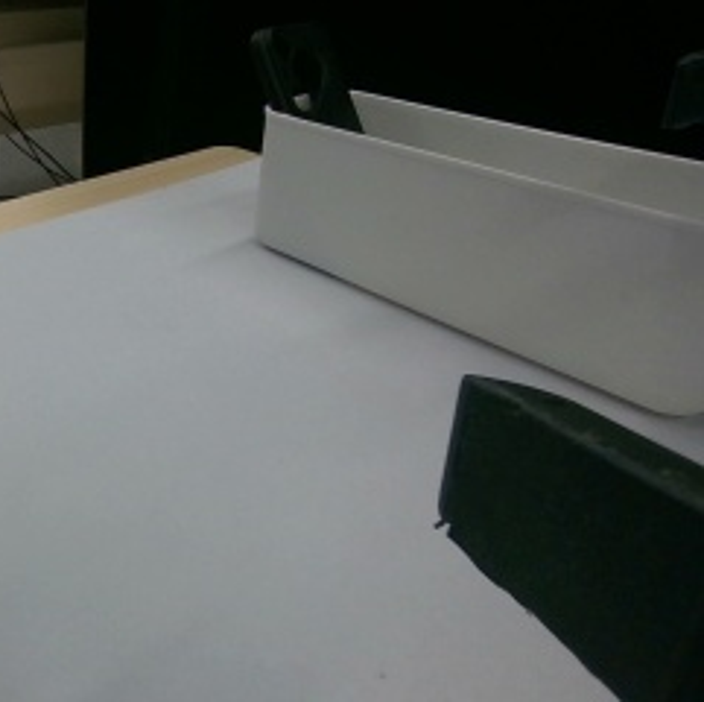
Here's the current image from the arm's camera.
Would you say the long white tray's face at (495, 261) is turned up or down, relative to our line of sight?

Down.

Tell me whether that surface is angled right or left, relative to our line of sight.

Left.

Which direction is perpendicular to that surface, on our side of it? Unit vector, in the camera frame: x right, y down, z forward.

x=-0.50, y=0.40, z=-0.77

